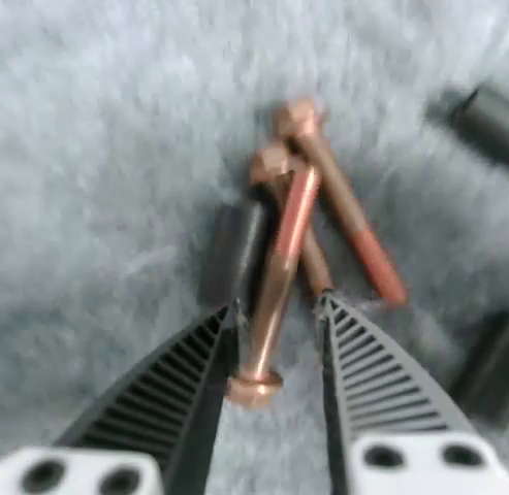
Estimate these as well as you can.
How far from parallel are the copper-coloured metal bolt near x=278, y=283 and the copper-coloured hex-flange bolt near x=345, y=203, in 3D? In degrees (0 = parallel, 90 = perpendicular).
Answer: 42°.
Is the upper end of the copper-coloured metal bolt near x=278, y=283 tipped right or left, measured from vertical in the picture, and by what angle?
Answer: 14° right.
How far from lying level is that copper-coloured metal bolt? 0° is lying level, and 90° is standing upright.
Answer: 4°.
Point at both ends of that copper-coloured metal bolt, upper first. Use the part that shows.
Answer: x=307, y=165 and x=248, y=406
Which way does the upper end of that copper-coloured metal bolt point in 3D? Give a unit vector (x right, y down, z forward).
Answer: x=0.24, y=-0.97, z=0.01
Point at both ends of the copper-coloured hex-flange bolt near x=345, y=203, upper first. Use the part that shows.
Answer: x=291, y=100 and x=399, y=305
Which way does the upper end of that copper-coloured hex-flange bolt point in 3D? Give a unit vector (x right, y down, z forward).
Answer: x=-0.47, y=-0.88, z=0.00
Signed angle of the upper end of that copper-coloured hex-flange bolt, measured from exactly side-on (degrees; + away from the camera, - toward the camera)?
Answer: -1
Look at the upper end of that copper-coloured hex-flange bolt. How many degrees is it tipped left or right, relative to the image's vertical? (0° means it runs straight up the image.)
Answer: 28° left.
